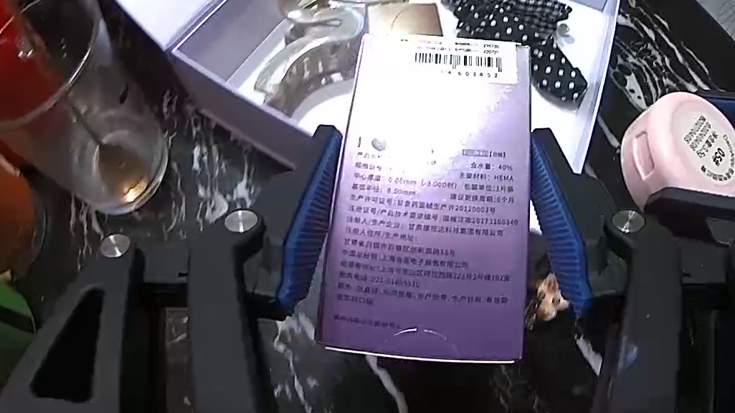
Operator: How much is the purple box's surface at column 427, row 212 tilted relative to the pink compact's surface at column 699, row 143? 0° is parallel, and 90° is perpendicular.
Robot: 16°
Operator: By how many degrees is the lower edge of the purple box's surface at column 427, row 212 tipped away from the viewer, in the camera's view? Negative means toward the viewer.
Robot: -9
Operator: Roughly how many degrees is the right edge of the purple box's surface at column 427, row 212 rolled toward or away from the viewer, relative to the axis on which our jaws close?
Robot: away by 1°
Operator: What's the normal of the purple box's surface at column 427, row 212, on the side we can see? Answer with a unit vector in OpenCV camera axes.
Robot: (-0.10, -0.16, -0.98)
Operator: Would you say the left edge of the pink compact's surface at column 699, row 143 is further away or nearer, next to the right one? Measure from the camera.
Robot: nearer
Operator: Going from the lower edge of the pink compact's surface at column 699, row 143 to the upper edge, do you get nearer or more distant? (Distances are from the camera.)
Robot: more distant
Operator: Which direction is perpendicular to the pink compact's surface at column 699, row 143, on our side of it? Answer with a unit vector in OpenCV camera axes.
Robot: (0.14, -0.31, -0.94)
